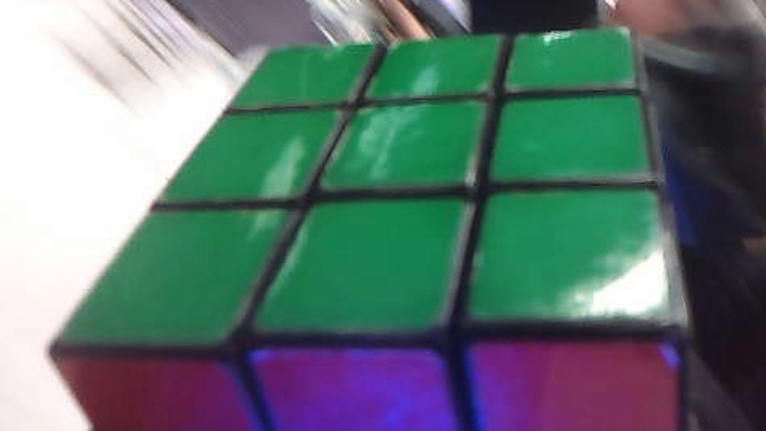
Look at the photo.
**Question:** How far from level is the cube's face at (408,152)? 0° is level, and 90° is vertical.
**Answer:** 52°.

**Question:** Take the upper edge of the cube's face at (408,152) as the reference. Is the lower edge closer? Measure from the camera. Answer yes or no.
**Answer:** Yes.

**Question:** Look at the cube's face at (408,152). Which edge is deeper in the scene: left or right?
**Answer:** Left.

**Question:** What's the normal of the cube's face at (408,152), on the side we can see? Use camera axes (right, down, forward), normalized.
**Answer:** (-0.22, -0.76, -0.61)

